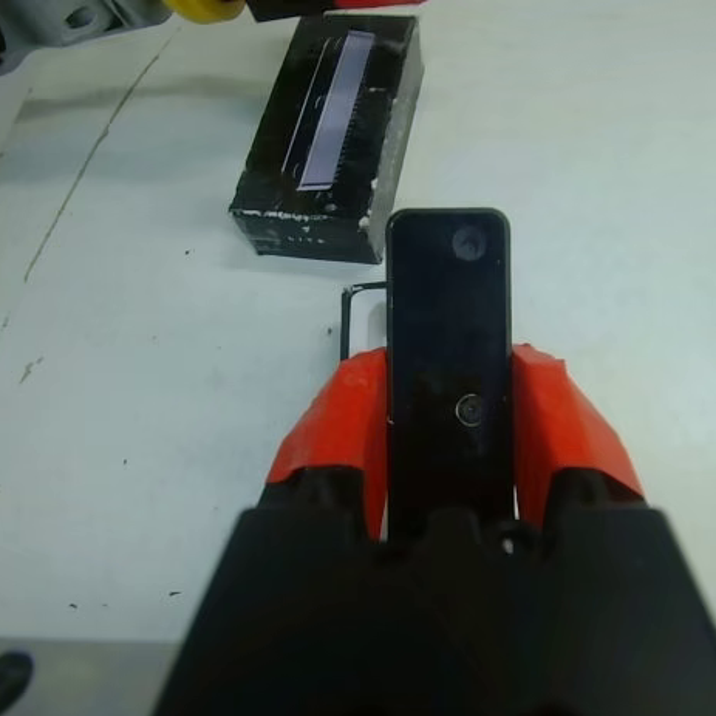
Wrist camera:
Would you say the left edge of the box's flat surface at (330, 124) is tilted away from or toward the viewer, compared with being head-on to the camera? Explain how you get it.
Normal (right, down, forward): x=-0.25, y=-0.40, z=-0.88
Result: away from the viewer
